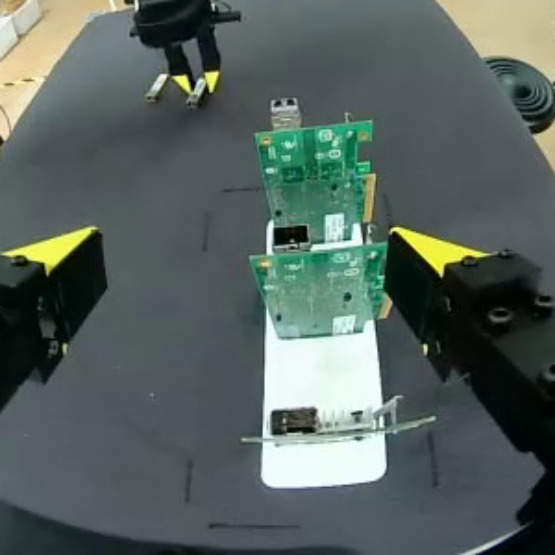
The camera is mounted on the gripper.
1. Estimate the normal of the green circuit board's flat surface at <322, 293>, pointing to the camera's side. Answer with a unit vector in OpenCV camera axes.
(0.02, 0.90, -0.44)
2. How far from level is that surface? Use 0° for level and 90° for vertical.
89 degrees
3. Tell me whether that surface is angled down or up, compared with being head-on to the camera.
Down
